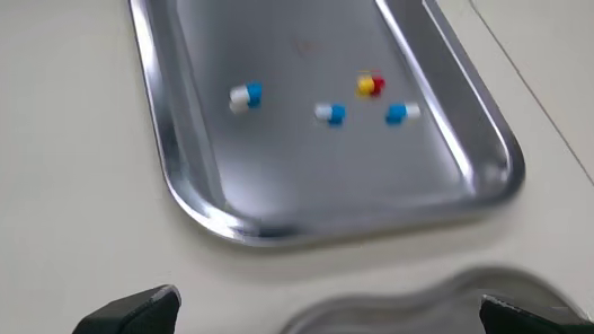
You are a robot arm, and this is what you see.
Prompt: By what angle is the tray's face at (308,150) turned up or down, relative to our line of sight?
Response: 42° up.

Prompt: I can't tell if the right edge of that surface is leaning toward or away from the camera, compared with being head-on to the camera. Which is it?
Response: Away from the camera.

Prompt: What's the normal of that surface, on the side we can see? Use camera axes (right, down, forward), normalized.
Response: x=0.21, y=-0.62, z=-0.75

